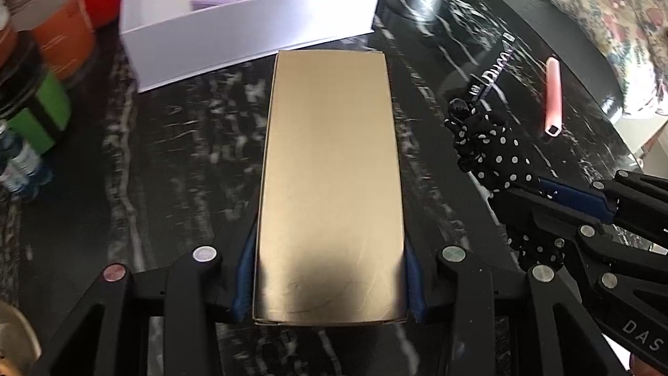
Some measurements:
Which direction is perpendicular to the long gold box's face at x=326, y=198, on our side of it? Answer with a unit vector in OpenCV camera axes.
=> (0.06, -0.29, -0.95)
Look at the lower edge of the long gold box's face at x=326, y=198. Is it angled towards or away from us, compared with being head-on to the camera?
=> Towards us.
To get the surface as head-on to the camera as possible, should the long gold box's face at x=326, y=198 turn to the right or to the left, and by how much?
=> Turn it to the left by 2°.
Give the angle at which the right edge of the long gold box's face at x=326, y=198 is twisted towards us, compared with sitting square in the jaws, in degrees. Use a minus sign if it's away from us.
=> -1
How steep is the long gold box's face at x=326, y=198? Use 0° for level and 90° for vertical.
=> 10°.
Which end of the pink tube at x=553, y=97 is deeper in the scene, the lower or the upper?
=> The upper end.
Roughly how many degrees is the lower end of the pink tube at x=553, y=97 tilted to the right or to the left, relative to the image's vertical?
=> 0°.
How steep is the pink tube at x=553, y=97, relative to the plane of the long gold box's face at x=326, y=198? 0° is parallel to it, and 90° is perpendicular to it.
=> 10°.
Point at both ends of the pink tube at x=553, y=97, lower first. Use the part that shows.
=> x=552, y=137 and x=552, y=57
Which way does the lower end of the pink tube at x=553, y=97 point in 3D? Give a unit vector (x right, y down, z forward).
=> (-0.53, 0.73, -0.43)
